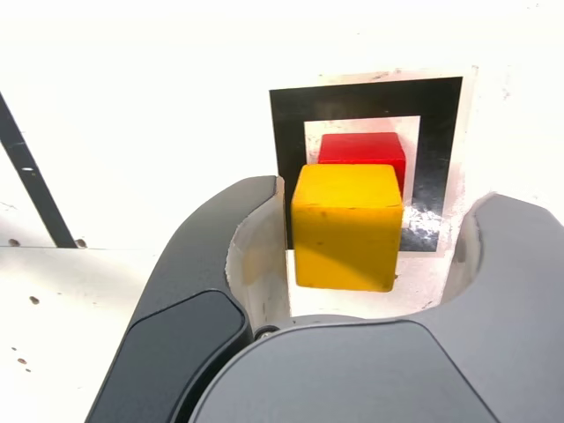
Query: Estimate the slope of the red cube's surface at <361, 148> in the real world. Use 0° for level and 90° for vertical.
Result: 90°.
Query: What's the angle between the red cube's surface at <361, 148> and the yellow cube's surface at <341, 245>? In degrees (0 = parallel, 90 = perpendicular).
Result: 85°.
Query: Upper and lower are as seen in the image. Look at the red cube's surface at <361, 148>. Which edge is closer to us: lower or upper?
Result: Lower.
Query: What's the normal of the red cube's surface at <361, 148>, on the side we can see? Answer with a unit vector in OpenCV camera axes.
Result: (-0.10, -0.86, -0.49)
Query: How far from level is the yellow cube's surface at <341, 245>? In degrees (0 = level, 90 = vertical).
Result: 5°.
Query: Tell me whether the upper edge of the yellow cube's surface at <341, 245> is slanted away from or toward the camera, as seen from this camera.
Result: Toward.
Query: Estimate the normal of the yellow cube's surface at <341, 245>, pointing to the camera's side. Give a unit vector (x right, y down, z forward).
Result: (-0.20, 0.43, -0.88)
